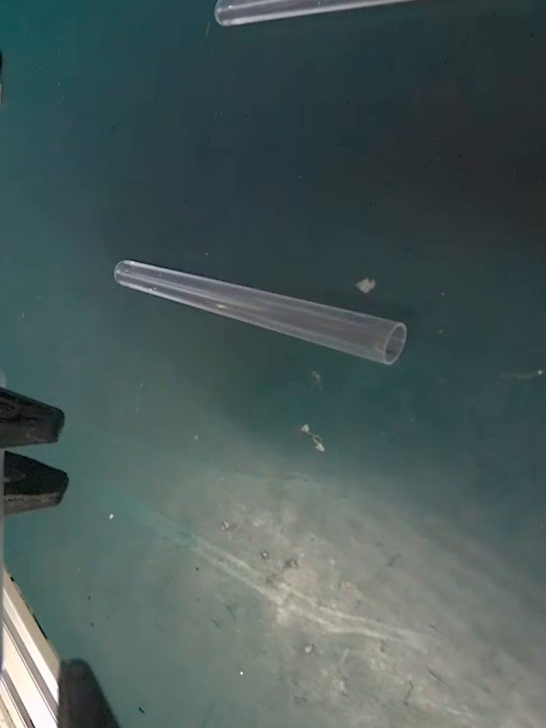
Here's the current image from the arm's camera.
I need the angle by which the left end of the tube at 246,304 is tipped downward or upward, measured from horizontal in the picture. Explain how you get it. Ends: left 114,269; right 403,346
Result: Upward by 15 degrees
